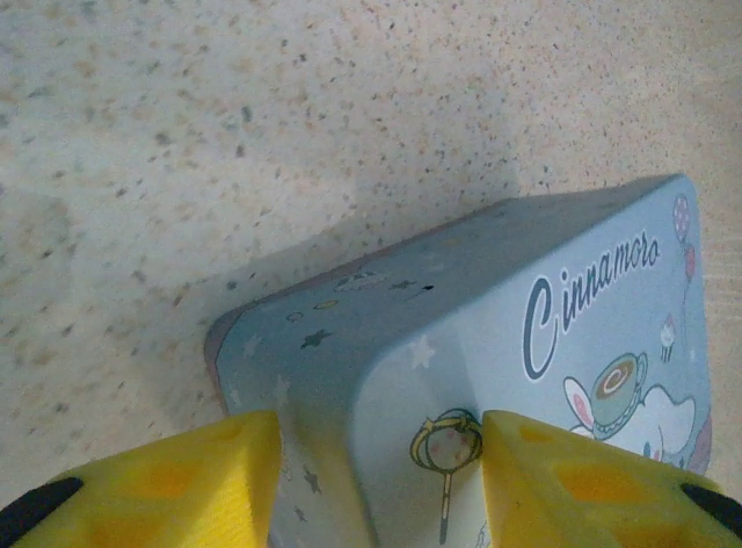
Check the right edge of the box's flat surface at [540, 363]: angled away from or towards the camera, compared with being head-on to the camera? Away
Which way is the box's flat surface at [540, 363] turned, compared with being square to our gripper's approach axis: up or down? Up
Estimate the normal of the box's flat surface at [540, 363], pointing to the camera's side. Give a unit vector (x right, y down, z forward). x=0.60, y=0.03, z=-0.80
